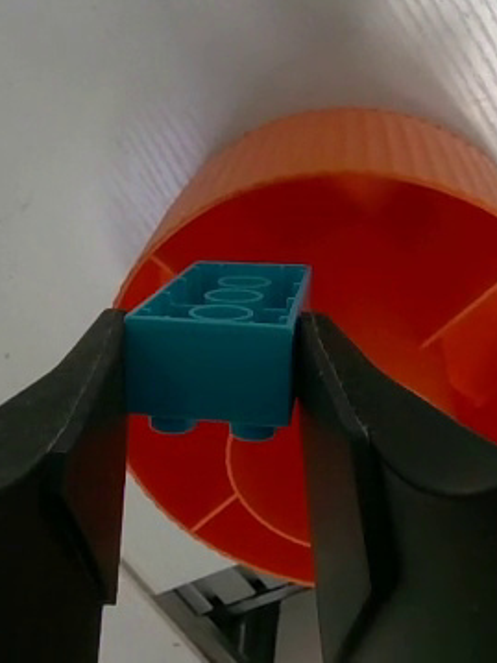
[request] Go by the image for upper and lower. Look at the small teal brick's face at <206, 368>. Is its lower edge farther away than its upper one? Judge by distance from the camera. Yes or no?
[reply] Yes.
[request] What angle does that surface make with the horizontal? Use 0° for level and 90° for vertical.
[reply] 16 degrees.
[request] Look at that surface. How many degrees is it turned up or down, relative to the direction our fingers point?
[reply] 42 degrees up.
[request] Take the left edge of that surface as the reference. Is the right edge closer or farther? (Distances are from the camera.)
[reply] Closer.
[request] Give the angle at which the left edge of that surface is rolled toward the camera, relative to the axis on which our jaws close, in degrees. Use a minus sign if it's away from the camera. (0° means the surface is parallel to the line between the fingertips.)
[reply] -8
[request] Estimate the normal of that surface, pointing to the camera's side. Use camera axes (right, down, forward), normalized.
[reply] (-0.10, 0.27, -0.96)
